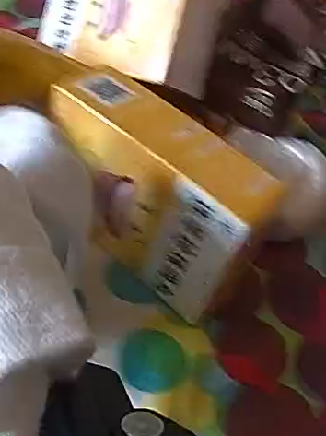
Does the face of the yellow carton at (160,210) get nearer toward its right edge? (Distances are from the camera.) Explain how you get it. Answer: Normal (right, down, forward): (-0.58, 0.39, -0.72)
Result: Yes
